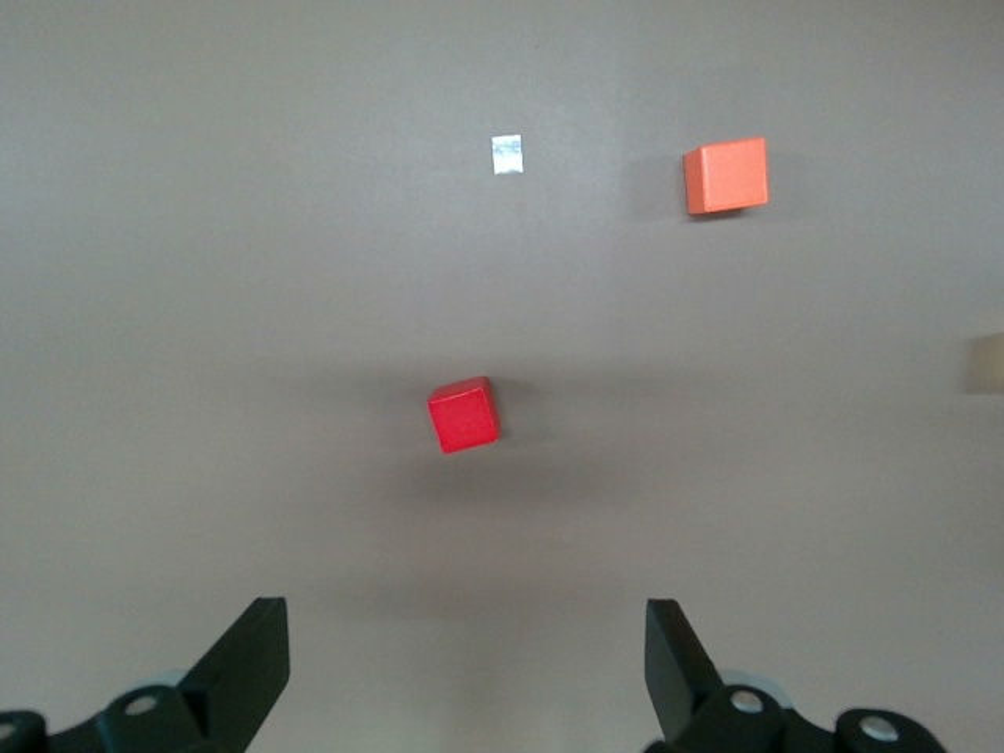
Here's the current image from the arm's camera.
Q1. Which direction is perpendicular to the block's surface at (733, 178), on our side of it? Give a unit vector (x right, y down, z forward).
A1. x=-0.06, y=0.23, z=-0.97

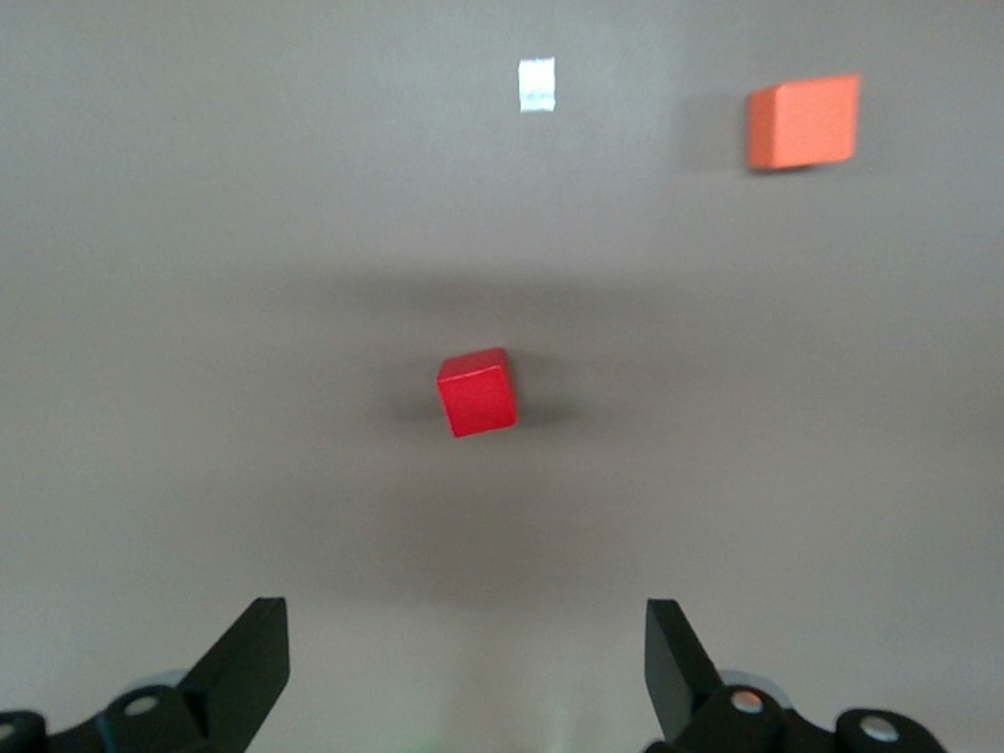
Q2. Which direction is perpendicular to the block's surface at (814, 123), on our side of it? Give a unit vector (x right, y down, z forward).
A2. x=-0.05, y=0.34, z=-0.94

